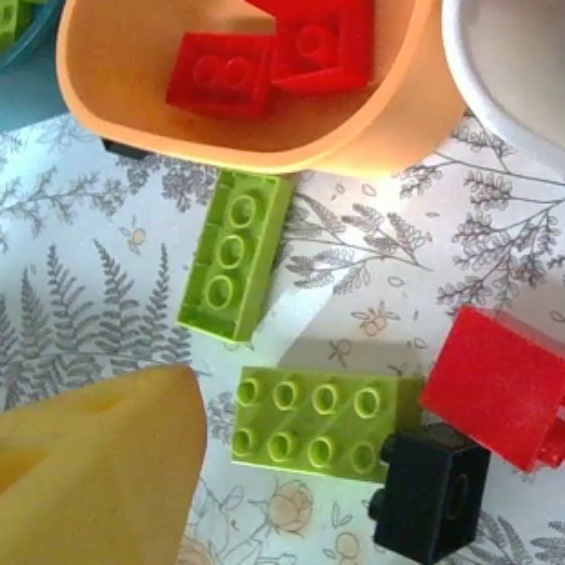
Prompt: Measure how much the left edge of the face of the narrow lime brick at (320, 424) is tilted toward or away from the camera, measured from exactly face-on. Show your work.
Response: Normal (right, down, forward): (-0.61, -0.16, -0.78)
Result: 34 deg away

